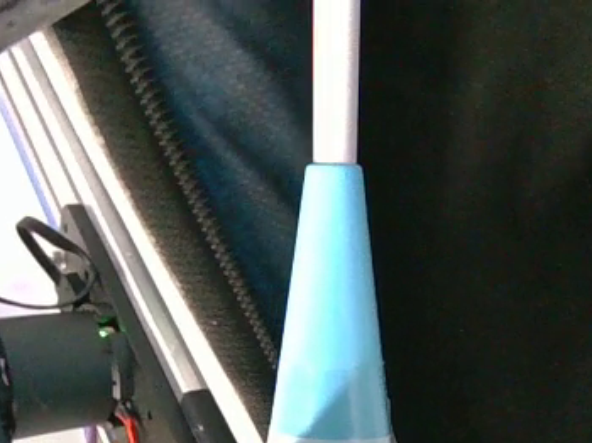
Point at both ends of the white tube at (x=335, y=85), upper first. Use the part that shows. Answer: (x=336, y=0) and (x=333, y=163)
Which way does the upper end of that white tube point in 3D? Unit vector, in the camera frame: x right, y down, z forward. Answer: [0.01, -1.00, 0.03]
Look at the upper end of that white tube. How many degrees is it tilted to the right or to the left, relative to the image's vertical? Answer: Right by 1 deg.
